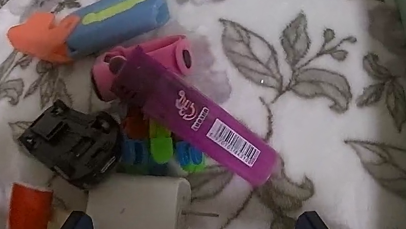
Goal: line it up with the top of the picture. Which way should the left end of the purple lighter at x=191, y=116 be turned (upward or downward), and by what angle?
turn it downward by 35°
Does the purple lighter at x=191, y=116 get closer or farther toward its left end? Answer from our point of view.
closer
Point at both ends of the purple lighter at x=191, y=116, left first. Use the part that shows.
x=111, y=60 and x=271, y=173
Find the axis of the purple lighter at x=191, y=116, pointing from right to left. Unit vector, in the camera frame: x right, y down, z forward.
(-0.76, -0.55, -0.35)
